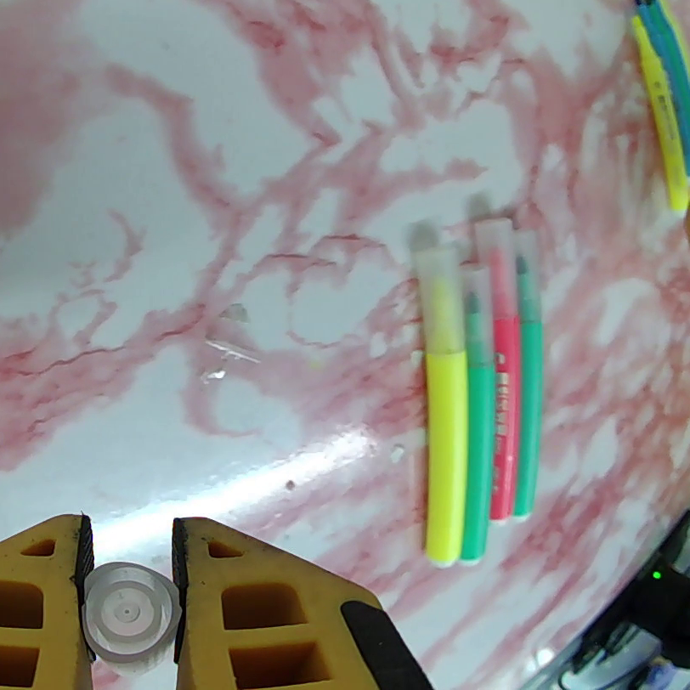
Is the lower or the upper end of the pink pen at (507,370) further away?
lower
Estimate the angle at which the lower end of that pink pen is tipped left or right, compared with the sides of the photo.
right by 1 degree
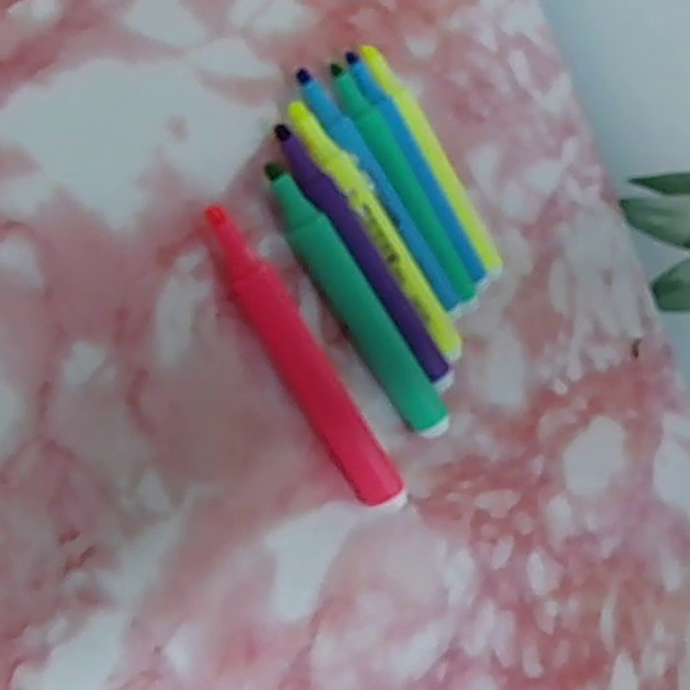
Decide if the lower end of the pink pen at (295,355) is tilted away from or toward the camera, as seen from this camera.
away
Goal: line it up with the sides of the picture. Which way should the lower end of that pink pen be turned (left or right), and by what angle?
turn it left by 31 degrees
